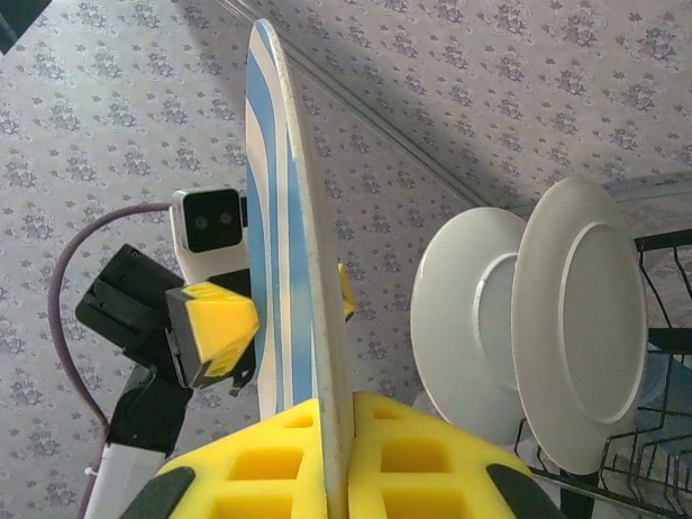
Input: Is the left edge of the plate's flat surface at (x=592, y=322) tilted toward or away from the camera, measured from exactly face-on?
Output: Toward.
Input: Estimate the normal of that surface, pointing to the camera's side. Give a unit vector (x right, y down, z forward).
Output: [0.62, -0.05, -0.78]
